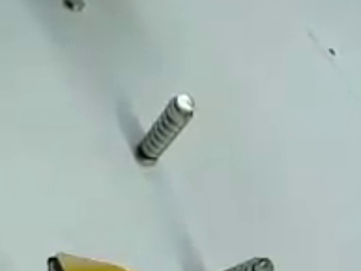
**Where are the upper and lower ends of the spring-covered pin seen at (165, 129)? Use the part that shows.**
(190, 96) and (140, 162)

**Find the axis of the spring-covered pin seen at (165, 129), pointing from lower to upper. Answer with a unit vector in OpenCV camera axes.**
x=0.45, y=-0.53, z=-0.72

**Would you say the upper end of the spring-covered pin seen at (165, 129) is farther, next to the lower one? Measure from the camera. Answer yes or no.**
no

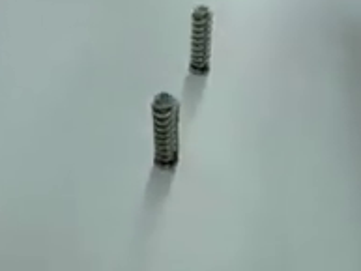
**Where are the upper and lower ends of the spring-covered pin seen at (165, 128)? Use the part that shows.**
(164, 92) and (166, 165)

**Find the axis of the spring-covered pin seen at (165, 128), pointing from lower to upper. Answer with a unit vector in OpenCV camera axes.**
x=0.01, y=-0.64, z=-0.77

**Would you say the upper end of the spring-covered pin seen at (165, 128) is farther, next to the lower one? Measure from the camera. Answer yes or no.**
no

